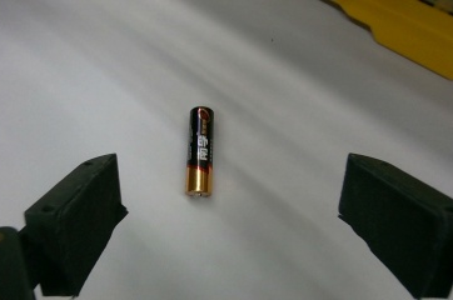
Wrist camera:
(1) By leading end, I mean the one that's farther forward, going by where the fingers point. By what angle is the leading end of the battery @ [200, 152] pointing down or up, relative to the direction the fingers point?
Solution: 54 degrees up
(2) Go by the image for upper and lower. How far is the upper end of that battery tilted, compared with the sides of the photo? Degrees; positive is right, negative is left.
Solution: 3
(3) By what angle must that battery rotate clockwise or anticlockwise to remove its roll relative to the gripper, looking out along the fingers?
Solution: Turn it 2 degrees anticlockwise
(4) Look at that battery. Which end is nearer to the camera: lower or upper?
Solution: The lower end
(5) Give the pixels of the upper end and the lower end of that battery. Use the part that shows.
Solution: [202, 107] and [198, 197]
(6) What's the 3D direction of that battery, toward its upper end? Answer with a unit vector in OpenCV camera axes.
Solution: (0.01, -0.94, 0.33)
